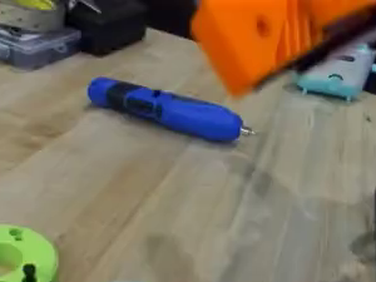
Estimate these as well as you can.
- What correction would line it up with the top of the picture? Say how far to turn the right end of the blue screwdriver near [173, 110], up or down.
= turn it 16° up
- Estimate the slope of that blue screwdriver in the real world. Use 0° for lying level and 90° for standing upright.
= 1°
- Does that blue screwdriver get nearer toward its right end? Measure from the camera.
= yes
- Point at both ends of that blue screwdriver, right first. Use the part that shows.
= [252, 133] and [88, 86]
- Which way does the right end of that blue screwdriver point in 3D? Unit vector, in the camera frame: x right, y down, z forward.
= [0.94, 0.26, -0.21]
